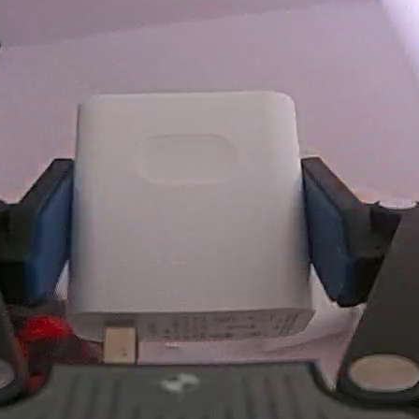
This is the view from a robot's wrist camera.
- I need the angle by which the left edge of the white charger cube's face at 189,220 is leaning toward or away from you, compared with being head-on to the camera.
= 0 degrees
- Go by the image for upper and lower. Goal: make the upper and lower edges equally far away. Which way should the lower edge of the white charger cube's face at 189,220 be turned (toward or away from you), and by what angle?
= turn it away from me by 13 degrees
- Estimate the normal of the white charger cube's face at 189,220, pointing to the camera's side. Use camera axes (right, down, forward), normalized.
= x=0.03, y=-0.25, z=-0.97
